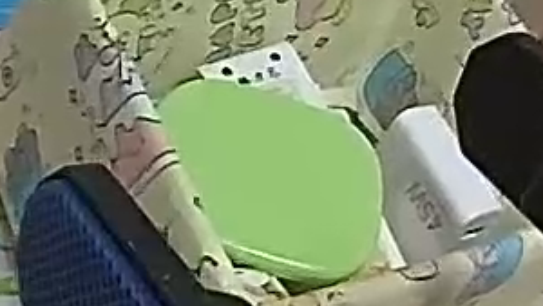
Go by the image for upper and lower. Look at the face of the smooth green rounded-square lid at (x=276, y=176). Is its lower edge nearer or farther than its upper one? Nearer
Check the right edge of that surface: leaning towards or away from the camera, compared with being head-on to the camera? Away
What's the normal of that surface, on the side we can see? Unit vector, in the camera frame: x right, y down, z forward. (0.40, -0.62, -0.67)
